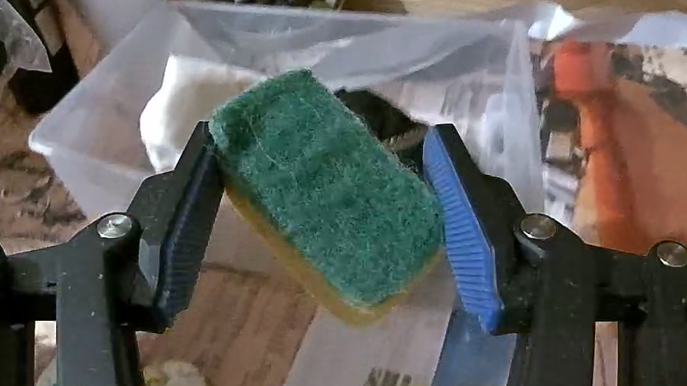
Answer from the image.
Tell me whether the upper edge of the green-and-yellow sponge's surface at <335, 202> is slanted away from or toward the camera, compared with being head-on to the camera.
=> Away.
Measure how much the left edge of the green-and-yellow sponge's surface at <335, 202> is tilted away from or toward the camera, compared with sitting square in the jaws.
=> Away by 1°.
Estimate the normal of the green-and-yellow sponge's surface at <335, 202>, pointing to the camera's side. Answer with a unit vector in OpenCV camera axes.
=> x=0.01, y=-0.50, z=-0.87
